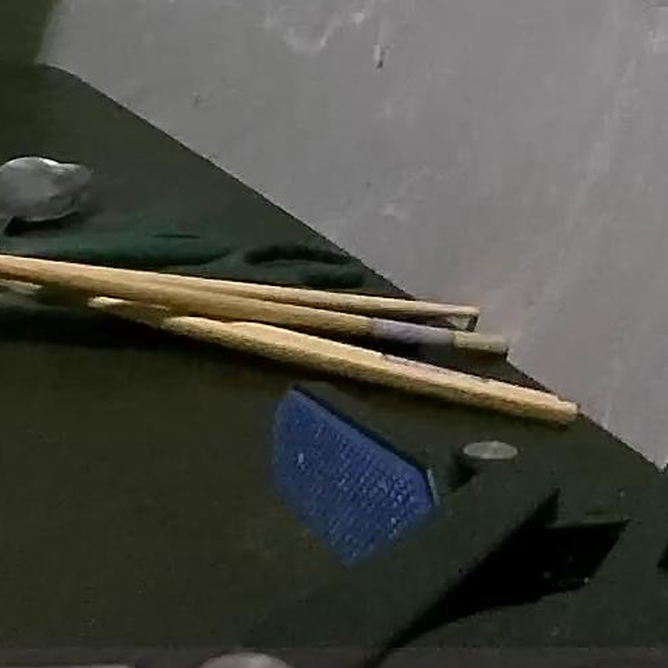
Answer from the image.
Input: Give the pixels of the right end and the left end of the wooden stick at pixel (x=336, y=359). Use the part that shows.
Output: (x=580, y=413) and (x=92, y=300)
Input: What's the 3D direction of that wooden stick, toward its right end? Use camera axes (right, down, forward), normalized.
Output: (0.96, 0.23, 0.16)
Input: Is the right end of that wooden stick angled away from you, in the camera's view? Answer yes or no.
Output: Yes.
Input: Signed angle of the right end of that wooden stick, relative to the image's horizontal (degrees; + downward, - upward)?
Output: 13
